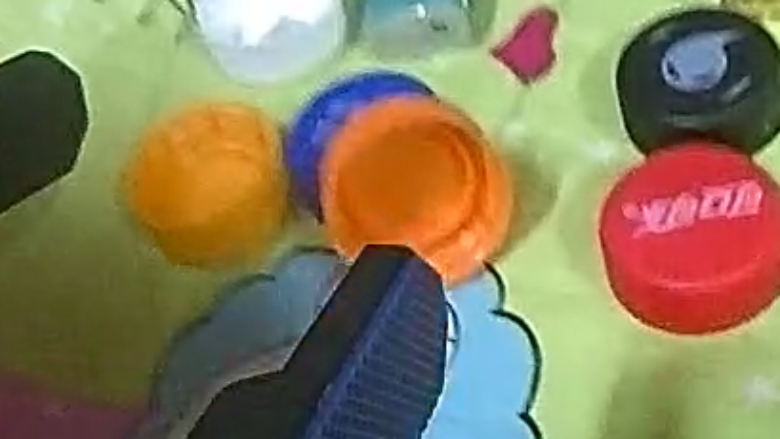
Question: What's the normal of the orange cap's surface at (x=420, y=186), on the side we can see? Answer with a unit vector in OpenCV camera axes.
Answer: (0.06, 0.11, -0.99)

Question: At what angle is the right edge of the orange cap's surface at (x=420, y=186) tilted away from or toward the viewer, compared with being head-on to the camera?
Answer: Away from the viewer by 5°

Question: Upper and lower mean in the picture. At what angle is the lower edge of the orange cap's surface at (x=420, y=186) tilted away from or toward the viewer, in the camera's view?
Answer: Away from the viewer by 4°

